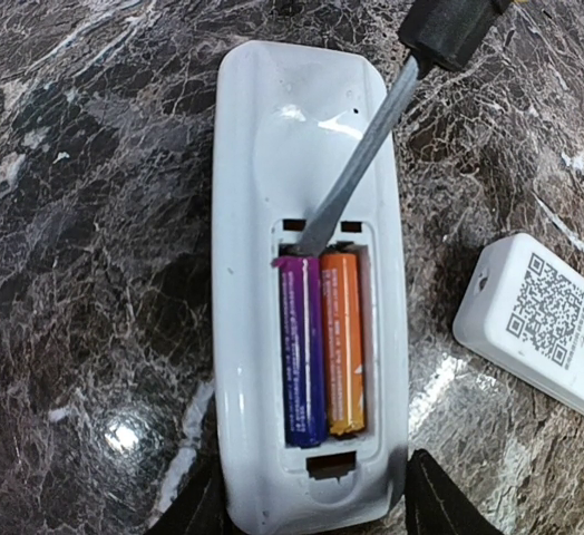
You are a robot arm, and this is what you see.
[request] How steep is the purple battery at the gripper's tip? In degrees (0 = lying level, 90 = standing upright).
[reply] 1°
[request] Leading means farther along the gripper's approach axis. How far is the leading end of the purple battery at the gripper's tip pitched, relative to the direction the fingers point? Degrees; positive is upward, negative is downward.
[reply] 58
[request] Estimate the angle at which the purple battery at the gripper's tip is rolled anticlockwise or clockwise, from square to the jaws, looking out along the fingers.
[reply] 1° anticlockwise
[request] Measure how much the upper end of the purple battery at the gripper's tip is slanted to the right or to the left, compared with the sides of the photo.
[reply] 2° to the left
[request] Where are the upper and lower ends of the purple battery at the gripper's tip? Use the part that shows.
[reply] (299, 256) and (307, 447)
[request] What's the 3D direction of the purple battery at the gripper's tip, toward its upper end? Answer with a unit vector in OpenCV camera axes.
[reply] x=-0.03, y=-0.99, z=0.15
